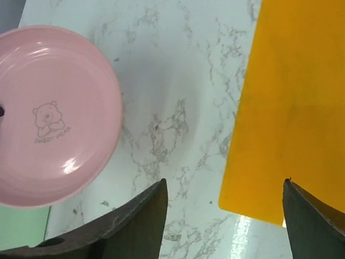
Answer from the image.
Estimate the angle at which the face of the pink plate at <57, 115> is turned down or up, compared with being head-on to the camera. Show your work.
Normal (right, down, forward): [-0.24, -0.03, -0.97]
Result: 4° up
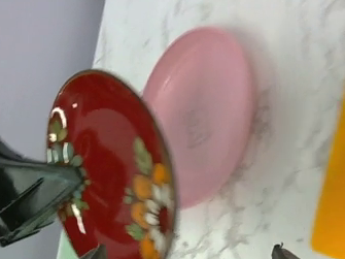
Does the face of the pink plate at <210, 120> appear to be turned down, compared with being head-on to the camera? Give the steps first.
Normal (right, down, forward): [-0.80, -0.21, -0.56]
Result: No
